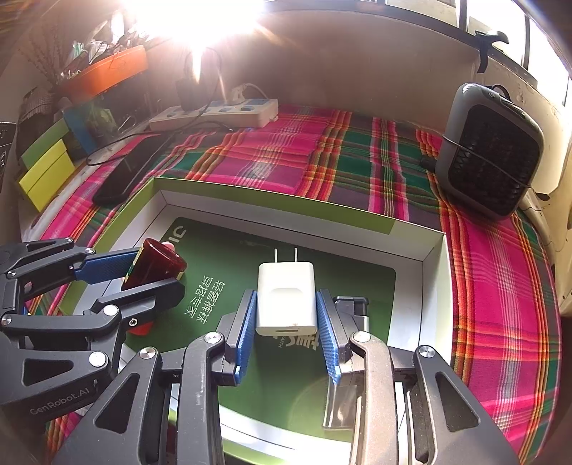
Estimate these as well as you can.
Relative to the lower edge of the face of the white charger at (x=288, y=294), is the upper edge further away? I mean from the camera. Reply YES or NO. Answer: YES
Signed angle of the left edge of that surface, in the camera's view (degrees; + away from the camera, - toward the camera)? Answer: 3
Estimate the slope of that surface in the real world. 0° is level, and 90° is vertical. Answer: 3 degrees.
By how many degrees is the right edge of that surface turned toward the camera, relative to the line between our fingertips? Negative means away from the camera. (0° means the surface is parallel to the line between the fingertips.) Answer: 3
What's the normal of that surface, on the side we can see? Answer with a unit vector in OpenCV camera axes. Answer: [-0.05, -0.67, -0.74]
